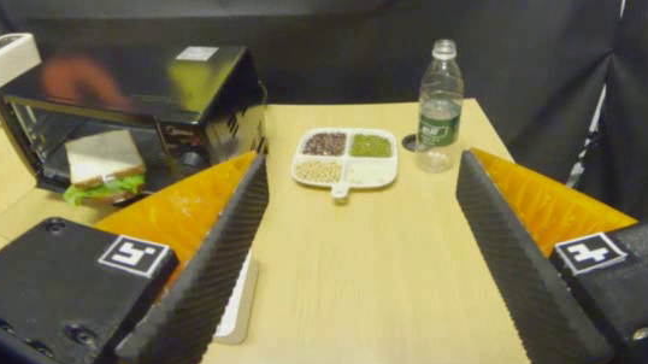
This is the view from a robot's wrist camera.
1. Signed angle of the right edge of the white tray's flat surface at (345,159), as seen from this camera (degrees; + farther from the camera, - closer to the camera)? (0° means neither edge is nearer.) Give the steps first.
Normal (right, down, forward): x=-0.06, y=-0.67, z=-0.74
Result: -2
